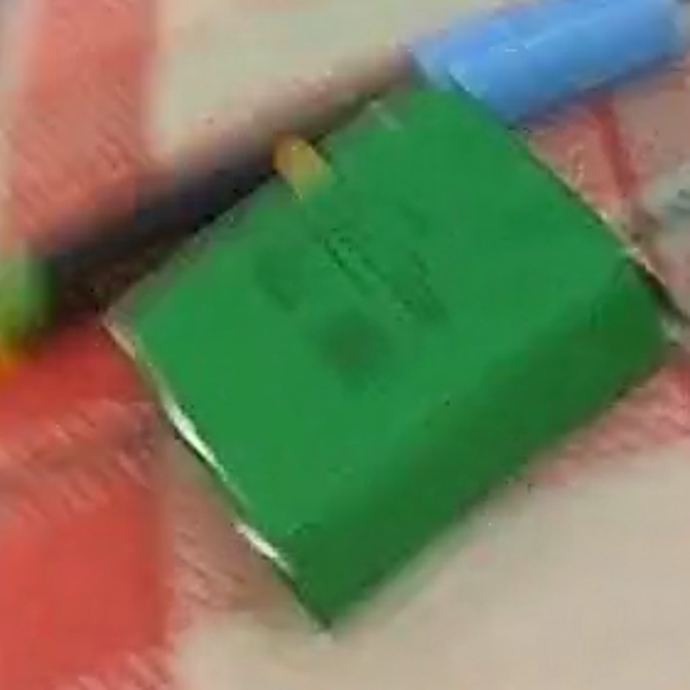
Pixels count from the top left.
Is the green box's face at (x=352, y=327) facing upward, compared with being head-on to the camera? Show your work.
Normal (right, down, forward): x=-0.39, y=-0.63, z=-0.67
Result: Yes.
